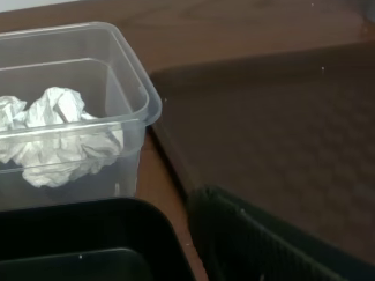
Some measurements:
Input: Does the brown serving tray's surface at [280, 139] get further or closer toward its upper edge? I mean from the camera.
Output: further
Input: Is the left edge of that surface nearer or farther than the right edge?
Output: nearer
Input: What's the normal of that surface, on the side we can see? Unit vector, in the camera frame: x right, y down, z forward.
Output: x=0.14, y=-0.73, z=-0.67
